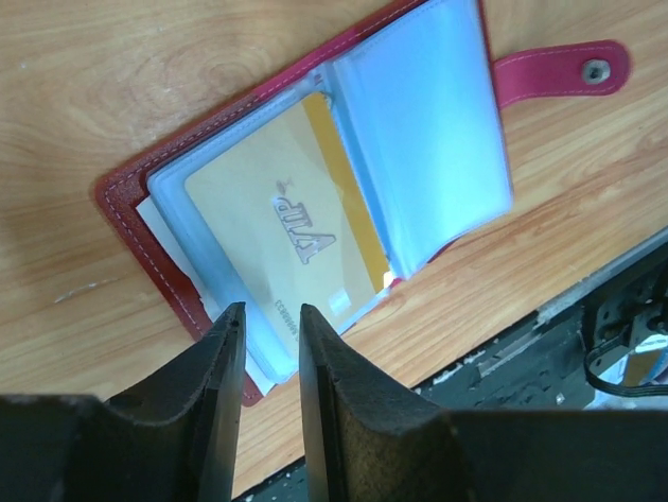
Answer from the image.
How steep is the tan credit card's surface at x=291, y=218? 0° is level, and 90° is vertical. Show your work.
Normal (right, down, forward): x=0.59, y=0.26, z=-0.76
Up: x=0.59, y=0.29, z=-0.76
Result: 2 degrees.
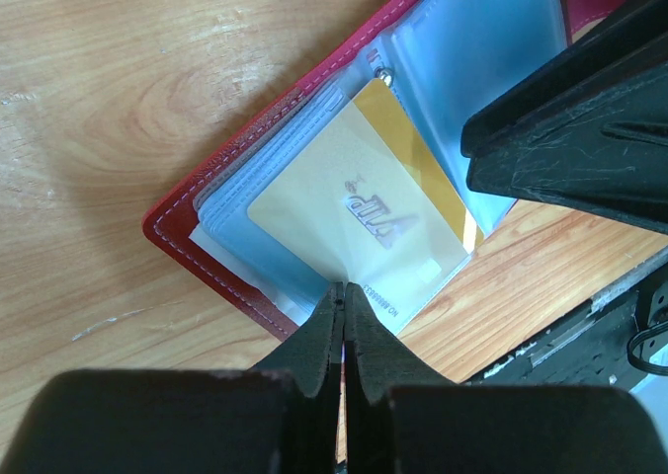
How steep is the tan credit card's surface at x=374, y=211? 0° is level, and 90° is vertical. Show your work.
Normal (right, down, forward): x=0.38, y=0.39, z=-0.84
Up: x=0.45, y=0.34, z=-0.83
Result: 5 degrees.
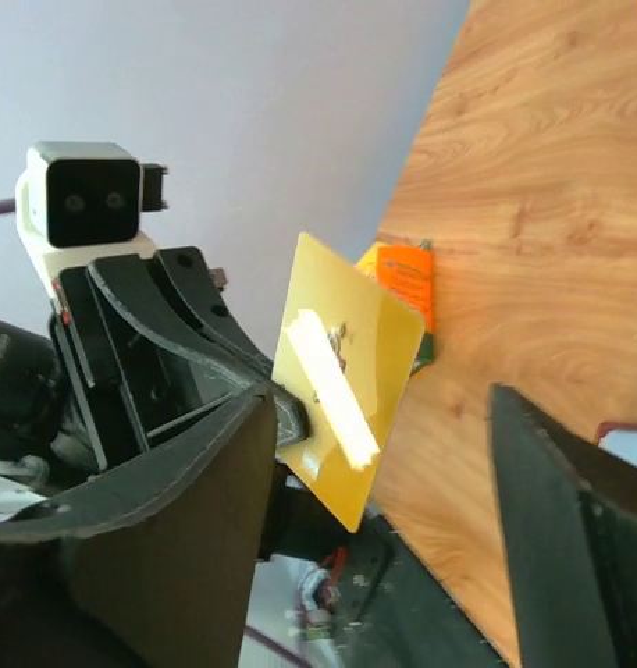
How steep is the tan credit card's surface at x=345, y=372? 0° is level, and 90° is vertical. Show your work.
Normal (right, down, forward): x=-0.77, y=0.18, z=-0.62
Up: x=-0.88, y=-0.35, z=-0.32
Result: 36 degrees.
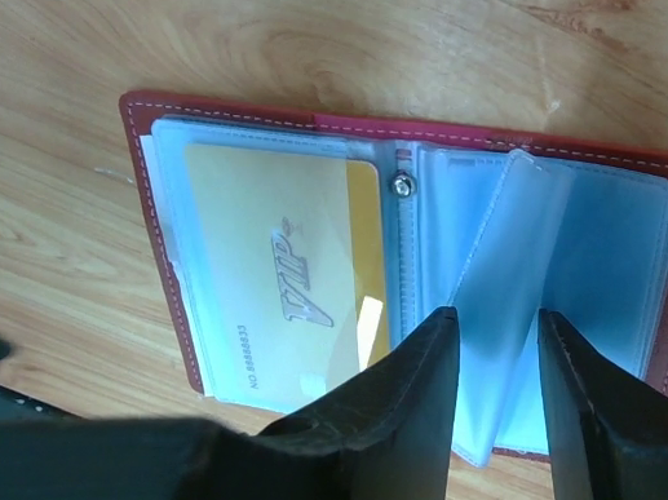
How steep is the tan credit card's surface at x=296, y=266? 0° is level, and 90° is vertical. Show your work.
Normal (right, down, forward): x=-0.45, y=0.43, z=-0.78
Up: x=-0.44, y=0.44, z=-0.78
Result: 1 degree.
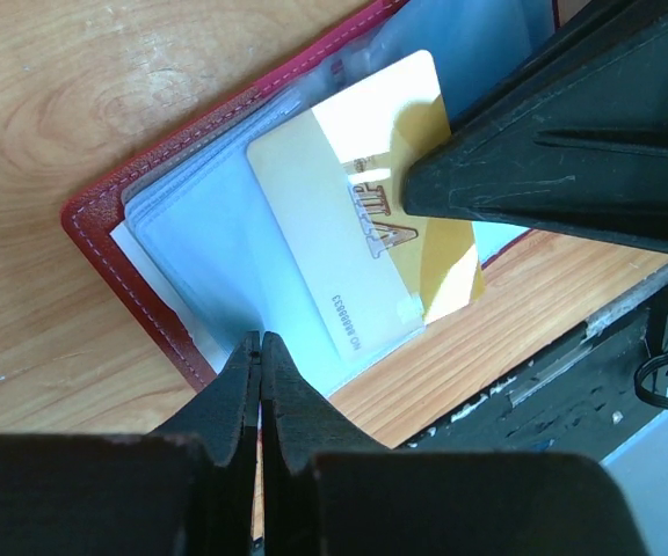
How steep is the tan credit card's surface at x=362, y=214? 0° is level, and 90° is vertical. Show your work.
Normal (right, down, forward): x=0.35, y=0.40, z=-0.85
Up: x=0.54, y=0.36, z=-0.76
Result: 12 degrees.
